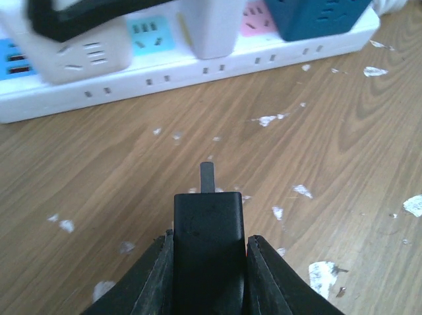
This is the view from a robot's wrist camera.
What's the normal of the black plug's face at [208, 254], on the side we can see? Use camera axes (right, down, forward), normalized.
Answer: x=0.03, y=-0.35, z=-0.93
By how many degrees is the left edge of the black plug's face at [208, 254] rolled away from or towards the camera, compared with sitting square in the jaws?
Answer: towards by 2°
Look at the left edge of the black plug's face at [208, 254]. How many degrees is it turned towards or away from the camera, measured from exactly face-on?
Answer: towards by 1°
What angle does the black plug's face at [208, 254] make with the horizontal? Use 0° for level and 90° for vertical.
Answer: 4°
